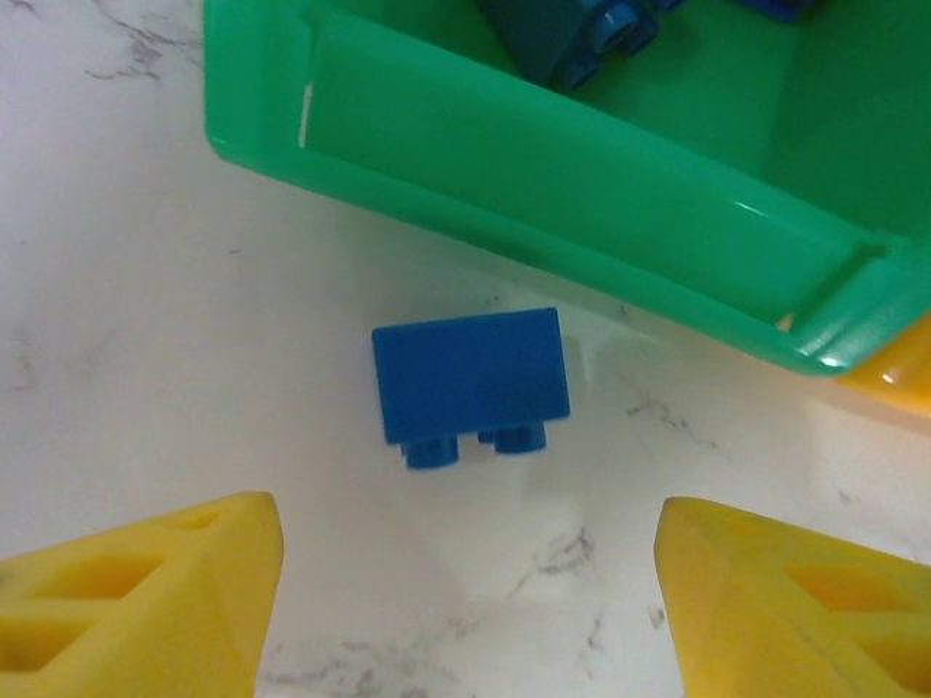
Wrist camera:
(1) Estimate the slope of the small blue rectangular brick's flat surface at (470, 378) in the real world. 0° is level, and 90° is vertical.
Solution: 2°
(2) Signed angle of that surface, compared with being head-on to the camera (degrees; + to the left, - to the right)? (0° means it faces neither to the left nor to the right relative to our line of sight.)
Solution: -10
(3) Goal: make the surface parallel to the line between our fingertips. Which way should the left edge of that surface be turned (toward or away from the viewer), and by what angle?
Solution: turn it away from the viewer by 10°
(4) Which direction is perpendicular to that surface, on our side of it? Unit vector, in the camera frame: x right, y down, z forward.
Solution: (0.16, -0.01, -0.99)
